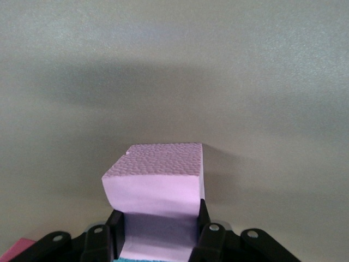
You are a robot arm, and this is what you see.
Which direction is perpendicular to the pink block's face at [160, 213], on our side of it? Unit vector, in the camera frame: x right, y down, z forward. x=-0.13, y=0.25, z=-0.96
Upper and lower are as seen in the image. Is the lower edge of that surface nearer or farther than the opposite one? Farther
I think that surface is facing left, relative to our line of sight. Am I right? Yes
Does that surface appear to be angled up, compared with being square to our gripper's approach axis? No
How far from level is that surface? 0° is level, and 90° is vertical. 2 degrees
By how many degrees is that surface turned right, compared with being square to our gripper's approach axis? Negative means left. -8
